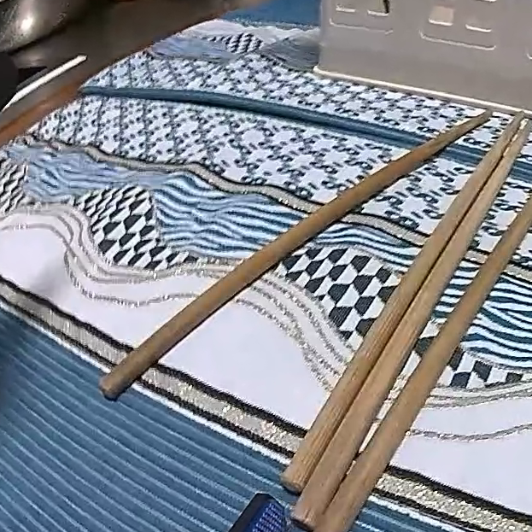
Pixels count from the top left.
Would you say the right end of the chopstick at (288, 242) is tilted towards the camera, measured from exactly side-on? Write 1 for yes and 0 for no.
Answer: 0
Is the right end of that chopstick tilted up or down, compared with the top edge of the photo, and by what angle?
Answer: 36 deg up
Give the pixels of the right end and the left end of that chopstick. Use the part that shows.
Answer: (491, 113) and (103, 394)
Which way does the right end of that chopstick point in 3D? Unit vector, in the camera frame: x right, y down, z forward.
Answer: [0.73, -0.54, 0.42]
